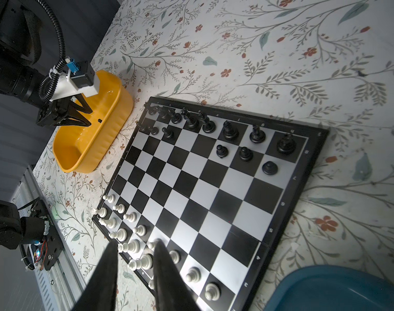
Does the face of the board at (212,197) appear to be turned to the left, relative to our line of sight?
Yes.
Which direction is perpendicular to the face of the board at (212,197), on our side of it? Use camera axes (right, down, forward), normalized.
x=-0.30, y=-0.30, z=-0.90
